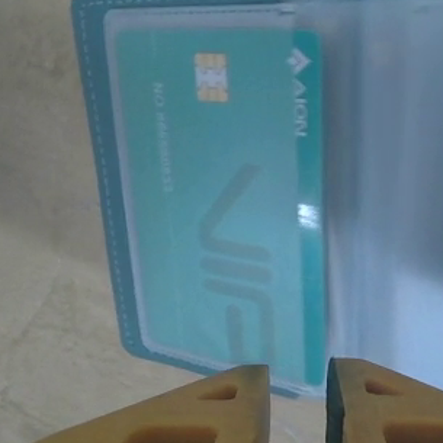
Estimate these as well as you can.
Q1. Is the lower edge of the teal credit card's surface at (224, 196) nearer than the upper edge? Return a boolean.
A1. False

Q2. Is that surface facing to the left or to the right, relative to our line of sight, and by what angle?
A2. Left by 34 deg

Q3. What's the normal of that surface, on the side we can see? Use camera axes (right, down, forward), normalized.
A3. (-0.54, 0.31, -0.78)

